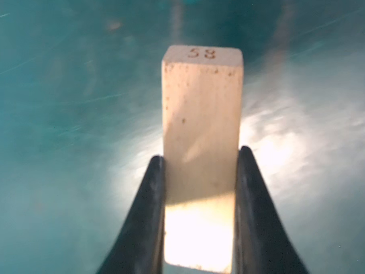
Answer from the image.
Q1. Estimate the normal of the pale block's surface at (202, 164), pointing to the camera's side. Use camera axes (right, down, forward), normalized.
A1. (-0.10, 0.52, -0.85)

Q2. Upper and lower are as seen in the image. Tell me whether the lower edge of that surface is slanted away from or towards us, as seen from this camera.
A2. Away from us

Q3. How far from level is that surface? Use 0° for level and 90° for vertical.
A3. 9 deg

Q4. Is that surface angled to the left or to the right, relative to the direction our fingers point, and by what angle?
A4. To the left by 6 deg

